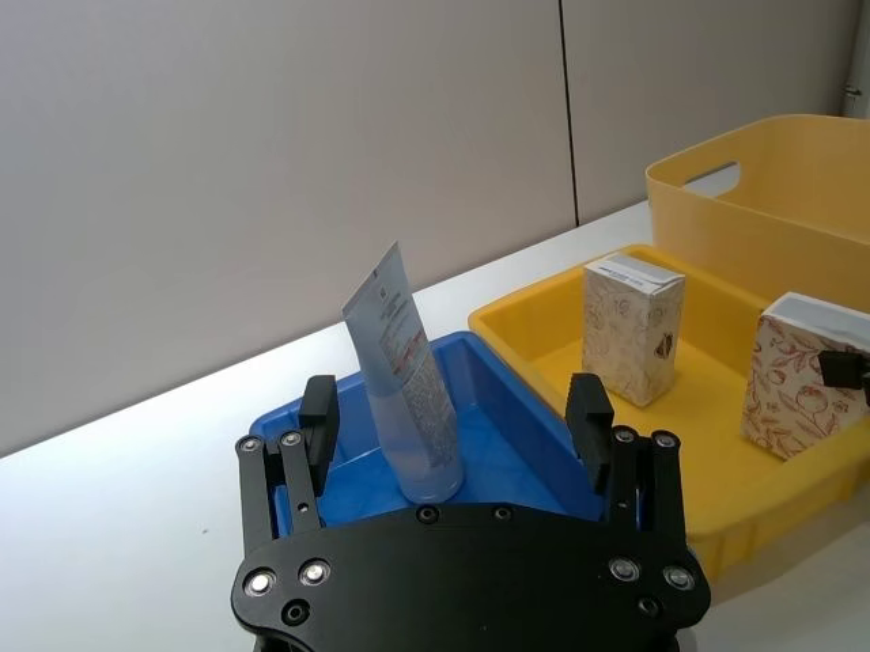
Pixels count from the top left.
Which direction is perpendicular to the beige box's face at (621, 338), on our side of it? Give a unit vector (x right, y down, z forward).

x=-0.84, y=0.38, z=-0.38

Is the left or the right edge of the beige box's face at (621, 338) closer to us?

The right edge.

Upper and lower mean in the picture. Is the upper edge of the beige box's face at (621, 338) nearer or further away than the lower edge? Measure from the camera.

Nearer.

